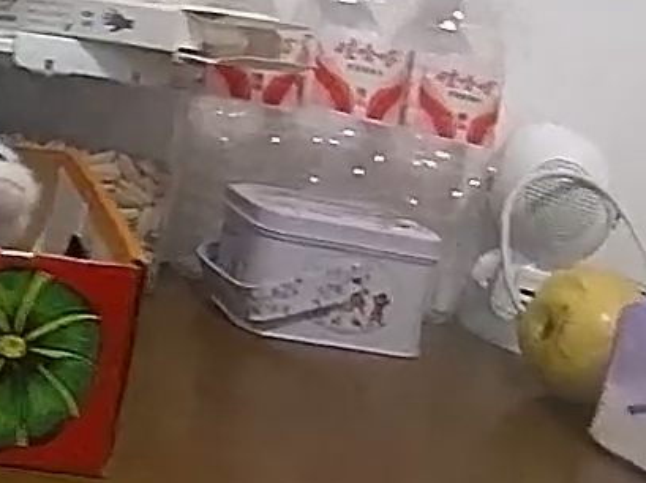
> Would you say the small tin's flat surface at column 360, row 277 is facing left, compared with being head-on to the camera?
No
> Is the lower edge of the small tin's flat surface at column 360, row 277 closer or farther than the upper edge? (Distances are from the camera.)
Farther
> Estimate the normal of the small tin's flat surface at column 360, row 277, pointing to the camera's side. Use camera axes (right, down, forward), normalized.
[0.38, 0.19, -0.91]
